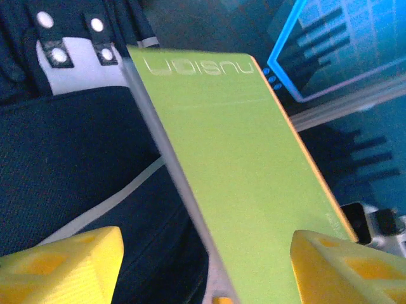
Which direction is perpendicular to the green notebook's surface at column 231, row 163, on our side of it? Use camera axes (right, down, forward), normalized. (0.41, -0.40, -0.82)
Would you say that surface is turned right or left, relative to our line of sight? Right
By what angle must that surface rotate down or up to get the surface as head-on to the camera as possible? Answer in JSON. {"turn": "down", "degrees": 25}
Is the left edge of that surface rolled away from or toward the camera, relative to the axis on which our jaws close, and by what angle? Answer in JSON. {"direction": "toward", "degrees": 25}
